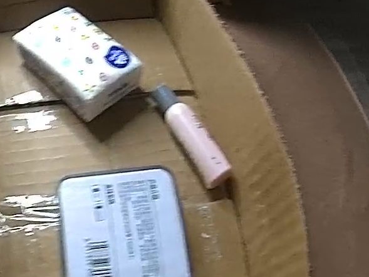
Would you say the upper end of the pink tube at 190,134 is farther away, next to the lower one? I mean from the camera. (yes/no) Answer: Yes
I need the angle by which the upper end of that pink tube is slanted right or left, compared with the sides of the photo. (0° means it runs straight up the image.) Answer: Left by 32 degrees
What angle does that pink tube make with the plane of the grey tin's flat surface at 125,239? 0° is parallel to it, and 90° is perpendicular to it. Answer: 3 degrees
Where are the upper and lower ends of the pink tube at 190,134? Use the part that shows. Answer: 157,85 and 220,186
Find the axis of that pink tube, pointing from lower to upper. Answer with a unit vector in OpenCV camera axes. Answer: (-0.52, -0.76, 0.39)
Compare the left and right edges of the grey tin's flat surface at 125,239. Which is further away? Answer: Right
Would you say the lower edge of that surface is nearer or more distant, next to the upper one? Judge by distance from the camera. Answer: Nearer
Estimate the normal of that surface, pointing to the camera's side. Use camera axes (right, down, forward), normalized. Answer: (0.28, -0.53, -0.80)
